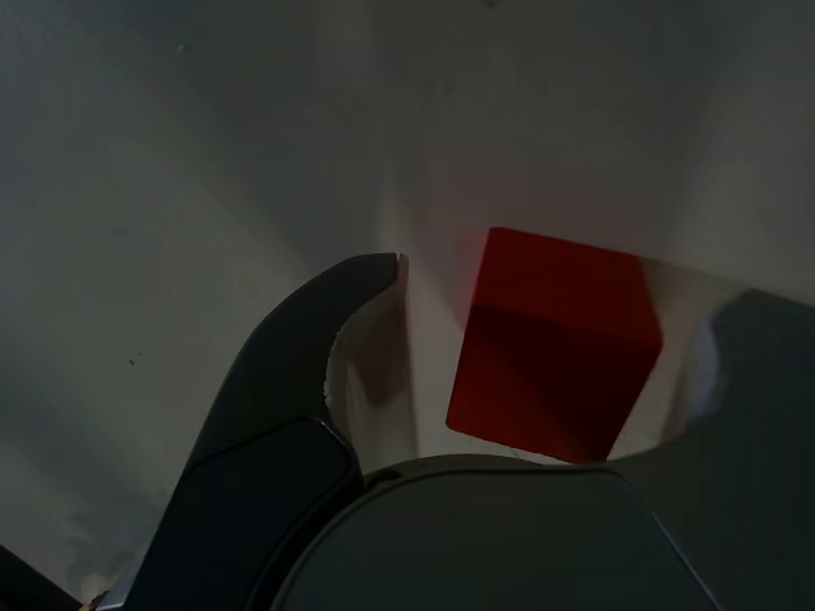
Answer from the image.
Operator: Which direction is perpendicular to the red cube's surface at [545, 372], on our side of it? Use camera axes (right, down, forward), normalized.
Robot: (-0.25, 0.43, -0.87)
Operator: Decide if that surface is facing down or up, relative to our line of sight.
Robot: down
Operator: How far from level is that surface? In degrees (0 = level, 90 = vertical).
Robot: 6 deg
